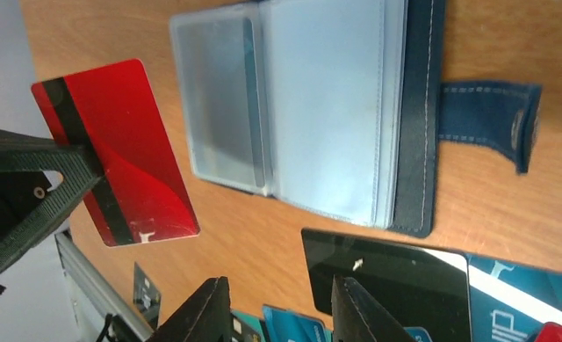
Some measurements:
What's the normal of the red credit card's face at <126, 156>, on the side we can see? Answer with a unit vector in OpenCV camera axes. (-0.11, 0.36, -0.92)
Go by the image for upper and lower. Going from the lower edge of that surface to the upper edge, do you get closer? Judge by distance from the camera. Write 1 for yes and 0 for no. 1
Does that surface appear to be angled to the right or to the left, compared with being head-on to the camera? left
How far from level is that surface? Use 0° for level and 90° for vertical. 34 degrees
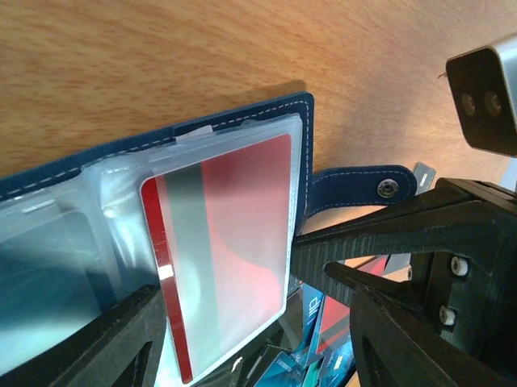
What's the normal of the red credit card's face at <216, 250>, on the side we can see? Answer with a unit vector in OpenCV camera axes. (0.70, 0.34, -0.64)
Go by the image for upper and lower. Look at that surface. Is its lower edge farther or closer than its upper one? farther
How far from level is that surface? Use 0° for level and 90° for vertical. 2 degrees
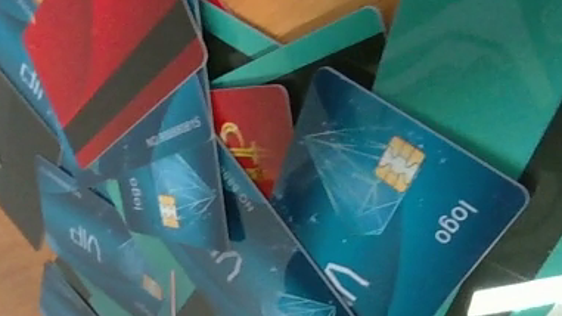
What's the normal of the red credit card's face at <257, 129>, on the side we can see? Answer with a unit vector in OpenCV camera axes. (-0.60, 0.31, -0.74)
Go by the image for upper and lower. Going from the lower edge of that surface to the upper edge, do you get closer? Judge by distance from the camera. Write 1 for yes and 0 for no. 1
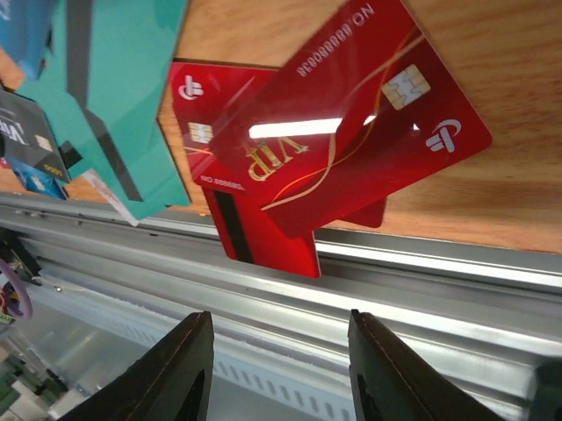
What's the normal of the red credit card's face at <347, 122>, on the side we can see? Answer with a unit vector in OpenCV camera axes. (-0.45, 0.55, -0.70)
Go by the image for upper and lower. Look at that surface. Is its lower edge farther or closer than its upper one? farther
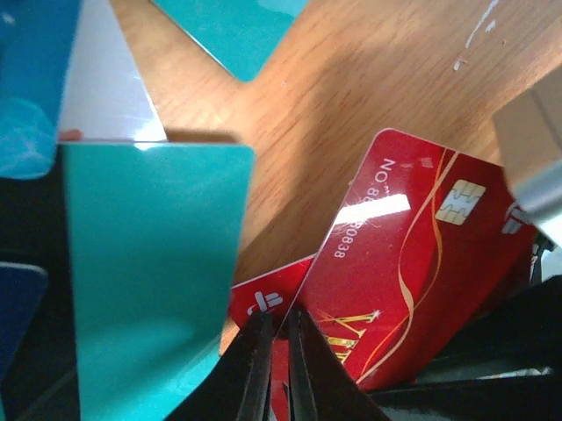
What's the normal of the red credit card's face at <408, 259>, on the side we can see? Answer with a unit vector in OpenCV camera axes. (0.12, 0.43, -0.89)
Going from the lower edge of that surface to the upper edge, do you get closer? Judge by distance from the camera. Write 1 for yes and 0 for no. 1
